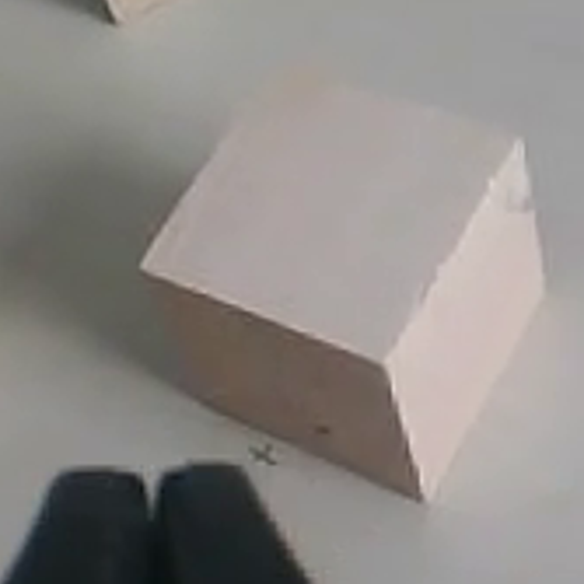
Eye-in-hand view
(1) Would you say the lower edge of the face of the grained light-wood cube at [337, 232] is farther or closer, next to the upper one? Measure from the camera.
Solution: Closer
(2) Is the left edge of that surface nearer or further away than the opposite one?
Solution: Further away
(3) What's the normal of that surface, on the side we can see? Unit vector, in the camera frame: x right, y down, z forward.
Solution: [-0.19, -0.54, -0.82]
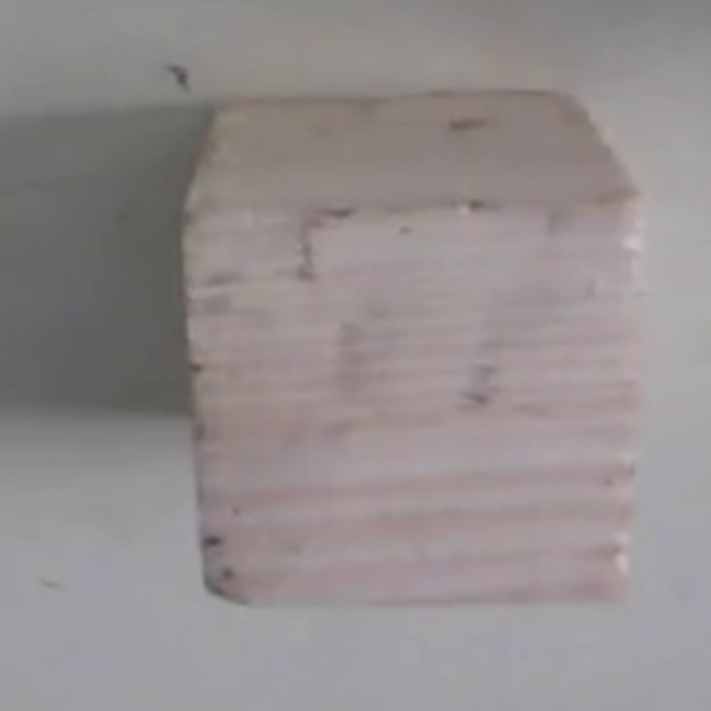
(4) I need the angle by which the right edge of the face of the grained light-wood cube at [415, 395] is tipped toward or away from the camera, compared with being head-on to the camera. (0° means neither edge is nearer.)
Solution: Away by 4 deg
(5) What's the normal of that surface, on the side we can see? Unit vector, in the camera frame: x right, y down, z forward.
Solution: [0.02, 0.41, -0.91]
